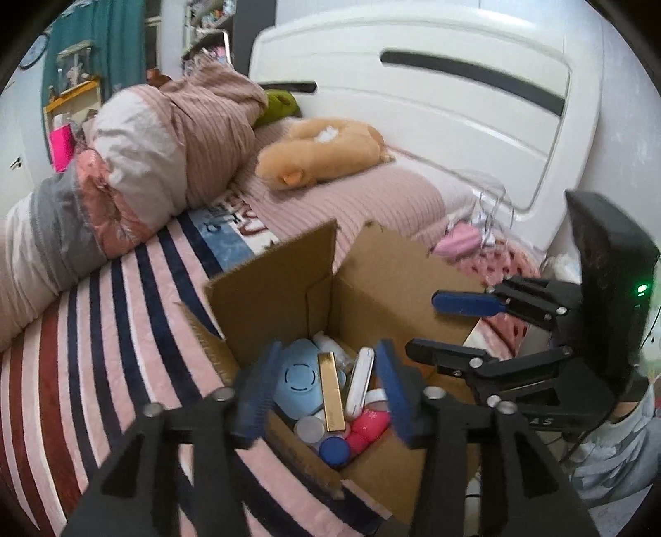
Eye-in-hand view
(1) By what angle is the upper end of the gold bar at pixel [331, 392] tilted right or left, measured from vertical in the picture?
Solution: 8 deg left.
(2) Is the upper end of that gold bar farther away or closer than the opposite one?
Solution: Farther away.
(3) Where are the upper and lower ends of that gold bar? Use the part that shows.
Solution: [325, 351] and [337, 434]
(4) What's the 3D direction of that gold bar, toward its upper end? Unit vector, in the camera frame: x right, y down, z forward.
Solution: (-0.12, -0.66, 0.74)
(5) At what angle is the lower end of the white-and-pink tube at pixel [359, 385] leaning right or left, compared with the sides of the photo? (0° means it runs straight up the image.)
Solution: 13 deg left.
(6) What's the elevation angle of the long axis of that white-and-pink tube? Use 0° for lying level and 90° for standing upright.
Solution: 2 deg.
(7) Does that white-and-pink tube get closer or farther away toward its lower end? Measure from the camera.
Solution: Closer.
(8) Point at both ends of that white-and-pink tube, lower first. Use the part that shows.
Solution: [349, 424] and [367, 347]
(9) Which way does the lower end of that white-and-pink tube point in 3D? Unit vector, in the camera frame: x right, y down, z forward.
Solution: (-0.26, 0.67, -0.70)
